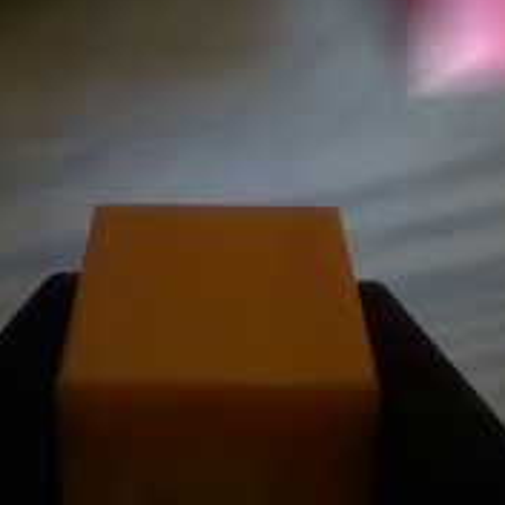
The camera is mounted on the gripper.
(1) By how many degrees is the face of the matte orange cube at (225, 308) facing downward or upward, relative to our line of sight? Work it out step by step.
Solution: Normal (right, down, forward): x=0.04, y=-0.77, z=-0.64
Result: 47° up
